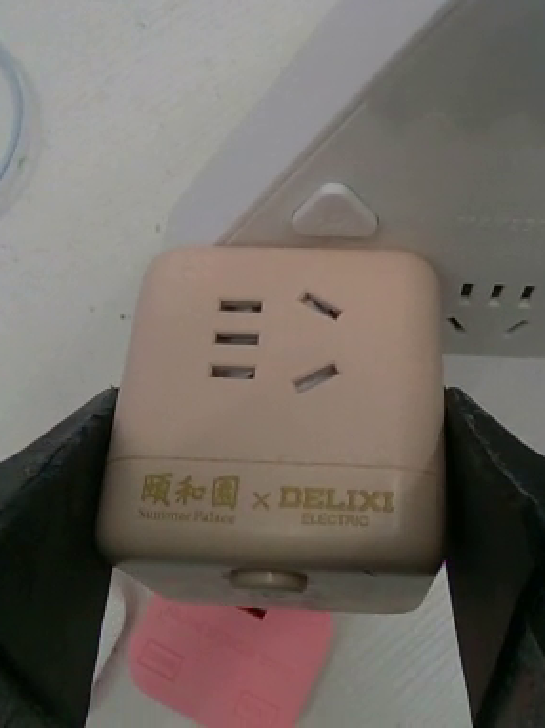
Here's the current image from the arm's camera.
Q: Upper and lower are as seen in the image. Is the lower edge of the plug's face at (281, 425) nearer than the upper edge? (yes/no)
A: Yes.
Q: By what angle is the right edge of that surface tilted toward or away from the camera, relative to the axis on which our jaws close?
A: Toward the camera by 2 deg.
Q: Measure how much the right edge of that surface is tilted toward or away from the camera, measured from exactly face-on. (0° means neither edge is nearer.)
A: Toward the camera by 4 deg.
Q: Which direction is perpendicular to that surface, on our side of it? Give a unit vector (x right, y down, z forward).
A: x=-0.08, y=-0.42, z=-0.91
